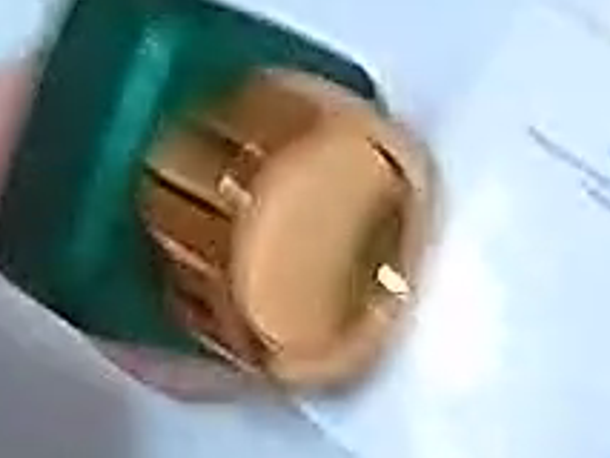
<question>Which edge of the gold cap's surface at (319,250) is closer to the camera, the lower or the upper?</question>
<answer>Upper.</answer>
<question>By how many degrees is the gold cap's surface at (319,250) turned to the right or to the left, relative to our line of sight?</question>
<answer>36 degrees right.</answer>
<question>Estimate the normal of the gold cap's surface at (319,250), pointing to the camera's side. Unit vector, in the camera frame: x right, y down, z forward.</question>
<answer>x=0.56, y=0.26, z=-0.79</answer>
